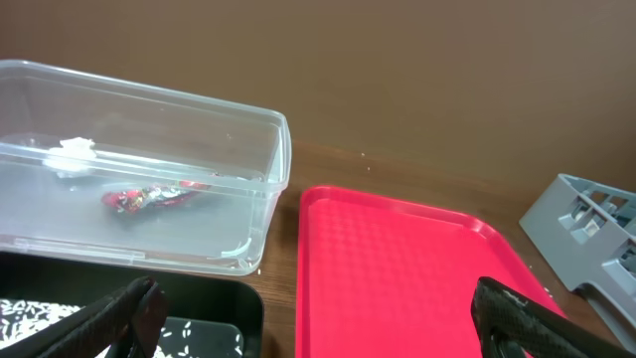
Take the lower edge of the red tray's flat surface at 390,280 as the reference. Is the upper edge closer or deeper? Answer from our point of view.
deeper
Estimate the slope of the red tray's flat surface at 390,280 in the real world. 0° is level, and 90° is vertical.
0°
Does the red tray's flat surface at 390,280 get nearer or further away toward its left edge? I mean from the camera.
nearer
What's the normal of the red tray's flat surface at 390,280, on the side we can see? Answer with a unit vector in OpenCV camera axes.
(0.25, -0.84, -0.49)
